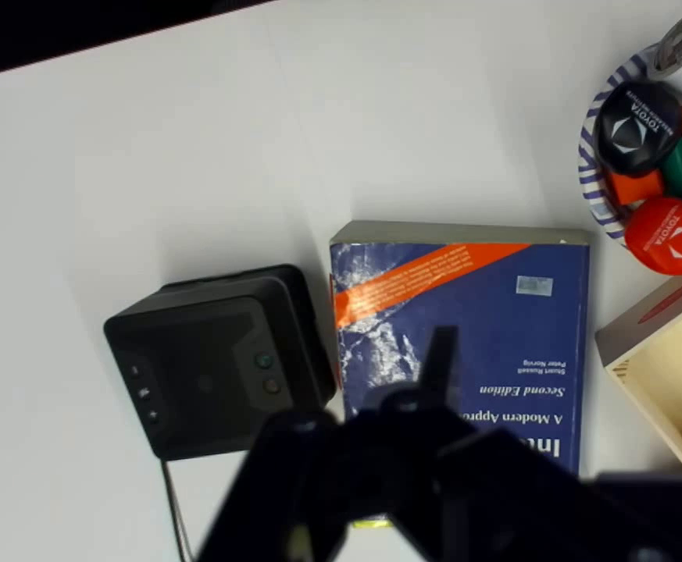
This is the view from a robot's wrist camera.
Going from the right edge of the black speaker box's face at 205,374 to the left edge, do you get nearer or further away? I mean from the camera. Further away.
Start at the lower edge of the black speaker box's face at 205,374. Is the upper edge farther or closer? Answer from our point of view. Closer.
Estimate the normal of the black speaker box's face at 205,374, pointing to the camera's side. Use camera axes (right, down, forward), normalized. (-0.28, 0.29, -0.92)
